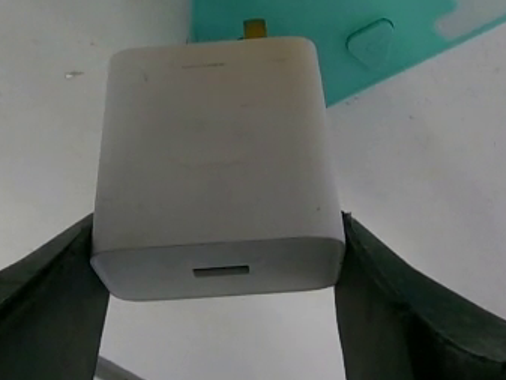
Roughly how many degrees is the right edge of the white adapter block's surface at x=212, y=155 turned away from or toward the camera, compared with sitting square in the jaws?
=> Toward by 3 degrees
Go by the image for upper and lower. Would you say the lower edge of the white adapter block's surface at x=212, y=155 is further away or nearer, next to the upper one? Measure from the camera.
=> Nearer
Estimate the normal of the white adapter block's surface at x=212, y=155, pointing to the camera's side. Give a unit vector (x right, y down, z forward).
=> x=-0.05, y=-0.47, z=-0.88
